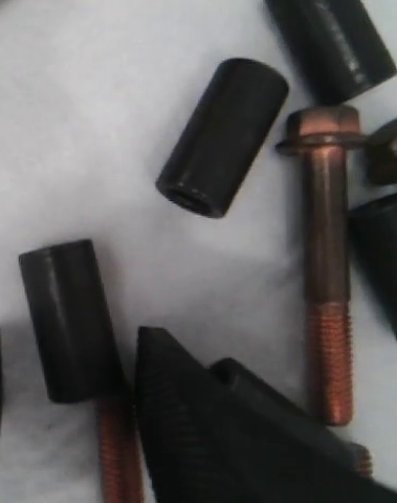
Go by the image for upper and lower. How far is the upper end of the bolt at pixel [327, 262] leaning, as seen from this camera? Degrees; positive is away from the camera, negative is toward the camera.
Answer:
-5
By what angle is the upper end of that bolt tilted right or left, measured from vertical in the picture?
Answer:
3 degrees left
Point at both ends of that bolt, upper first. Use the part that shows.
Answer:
[320, 106] and [336, 425]
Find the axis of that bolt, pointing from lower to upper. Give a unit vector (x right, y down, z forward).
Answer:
x=-0.04, y=-1.00, z=-0.06
